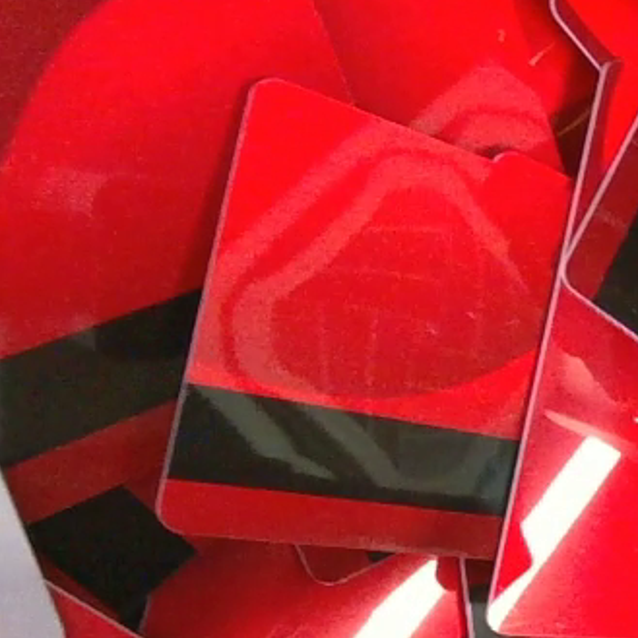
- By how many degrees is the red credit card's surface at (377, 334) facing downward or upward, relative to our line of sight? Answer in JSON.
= {"direction": "up", "degrees": 1}
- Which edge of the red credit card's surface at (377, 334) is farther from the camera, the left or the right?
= Right.
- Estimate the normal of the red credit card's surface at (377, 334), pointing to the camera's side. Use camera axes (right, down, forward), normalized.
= x=0.24, y=-0.04, z=-0.97
